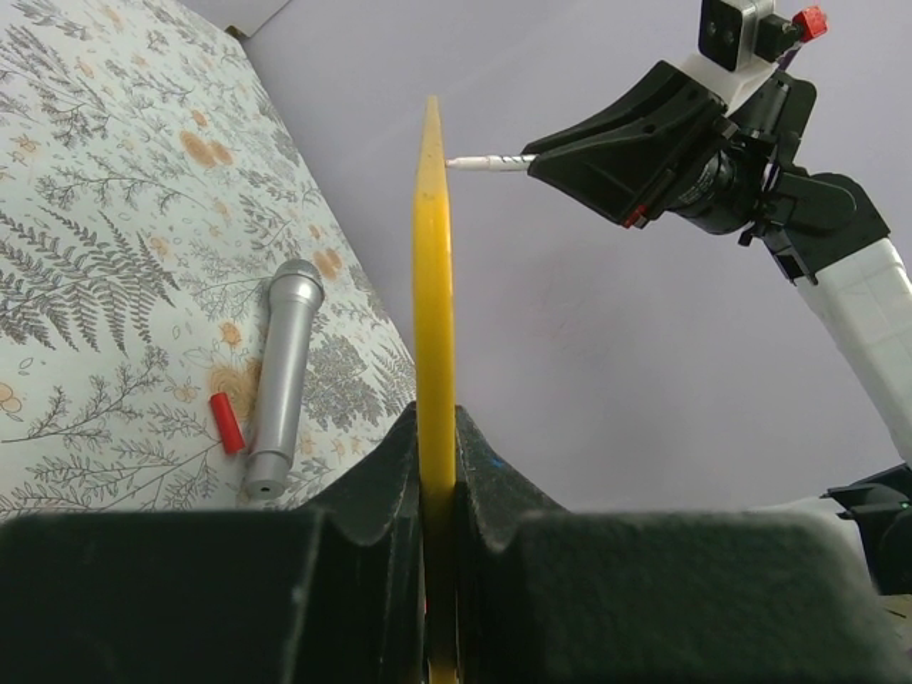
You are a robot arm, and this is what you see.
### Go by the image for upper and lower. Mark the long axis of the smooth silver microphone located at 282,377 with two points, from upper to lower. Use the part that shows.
301,259 and 263,500

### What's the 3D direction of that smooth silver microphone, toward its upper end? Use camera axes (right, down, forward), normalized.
x=-0.10, y=-0.69, z=0.72

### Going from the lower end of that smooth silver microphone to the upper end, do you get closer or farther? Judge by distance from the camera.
farther

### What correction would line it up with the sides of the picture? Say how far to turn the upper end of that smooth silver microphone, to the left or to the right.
turn it 9° to the left

